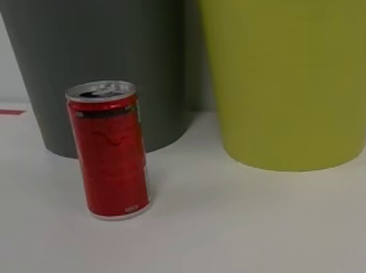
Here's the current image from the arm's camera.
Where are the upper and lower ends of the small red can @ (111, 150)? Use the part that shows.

(100, 81) and (121, 218)

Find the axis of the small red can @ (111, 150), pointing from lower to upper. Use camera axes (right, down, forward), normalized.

x=-0.07, y=-0.93, z=-0.36

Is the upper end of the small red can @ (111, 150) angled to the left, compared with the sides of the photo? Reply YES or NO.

YES

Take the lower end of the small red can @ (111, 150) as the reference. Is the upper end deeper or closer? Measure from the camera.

closer

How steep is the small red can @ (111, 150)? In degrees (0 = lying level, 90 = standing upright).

89°

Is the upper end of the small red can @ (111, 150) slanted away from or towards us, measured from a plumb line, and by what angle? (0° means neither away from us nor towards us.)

0°

